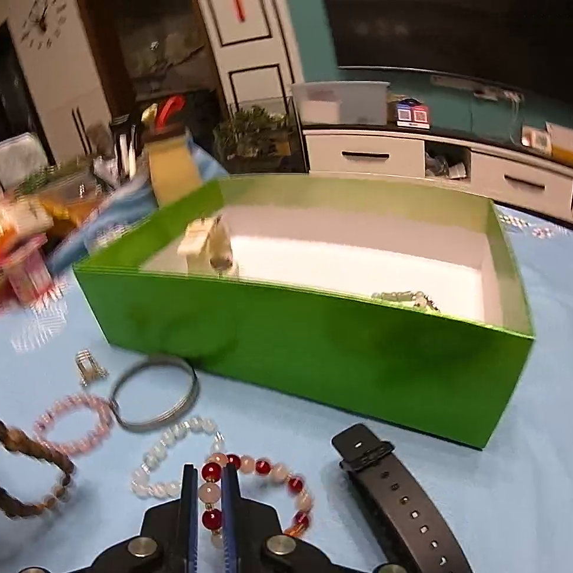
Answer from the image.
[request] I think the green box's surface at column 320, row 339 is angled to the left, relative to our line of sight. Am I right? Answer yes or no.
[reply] yes
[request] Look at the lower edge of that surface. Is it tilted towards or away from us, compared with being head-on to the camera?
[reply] away
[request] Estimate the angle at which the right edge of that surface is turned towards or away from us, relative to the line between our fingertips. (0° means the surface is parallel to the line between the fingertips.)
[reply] 31° towards
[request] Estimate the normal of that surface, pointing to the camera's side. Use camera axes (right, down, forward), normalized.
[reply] [-0.39, 0.51, -0.77]
